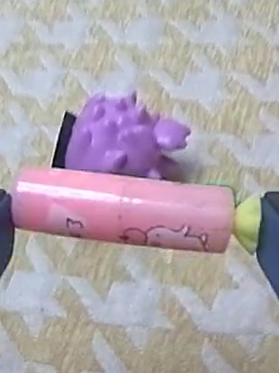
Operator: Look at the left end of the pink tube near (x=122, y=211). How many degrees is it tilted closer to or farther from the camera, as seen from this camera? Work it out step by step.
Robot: Ends: left (x=12, y=192); right (x=233, y=227)
Axis, right to left (right, down, forward): (-0.99, -0.15, 0.09)
Result: 6° farther from the camera
